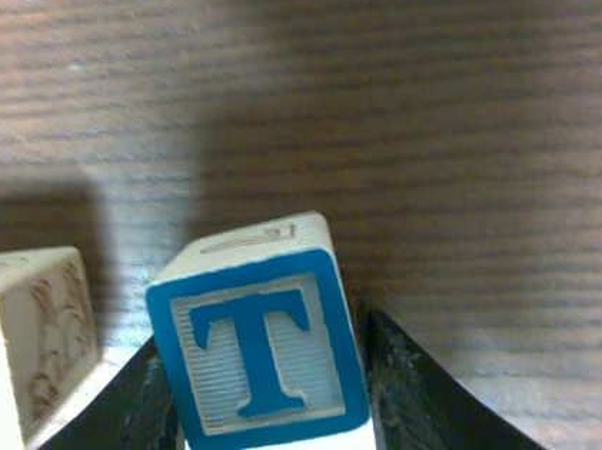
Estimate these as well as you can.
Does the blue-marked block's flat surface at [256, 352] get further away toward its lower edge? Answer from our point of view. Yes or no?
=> Yes.
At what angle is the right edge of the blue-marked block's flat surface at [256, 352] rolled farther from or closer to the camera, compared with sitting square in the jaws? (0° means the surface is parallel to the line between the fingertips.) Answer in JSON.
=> {"direction": "closer", "degrees": 2}
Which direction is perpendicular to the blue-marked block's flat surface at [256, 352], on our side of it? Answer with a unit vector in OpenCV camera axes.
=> x=0.03, y=0.15, z=-0.99
